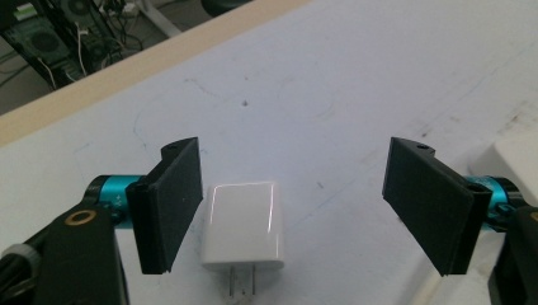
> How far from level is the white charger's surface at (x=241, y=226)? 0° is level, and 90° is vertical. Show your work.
Normal (right, down, forward): (-0.05, -0.52, -0.85)
Up: (-0.07, -0.54, -0.84)
Result: 2°
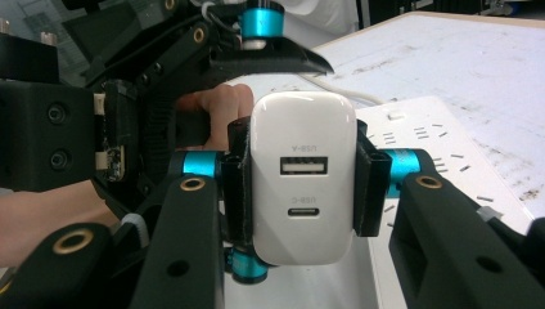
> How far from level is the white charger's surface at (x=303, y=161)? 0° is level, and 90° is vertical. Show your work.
Normal (right, down, forward): (-0.04, 0.12, -0.99)
Up: (-0.28, -0.79, -0.55)
Result: 63°
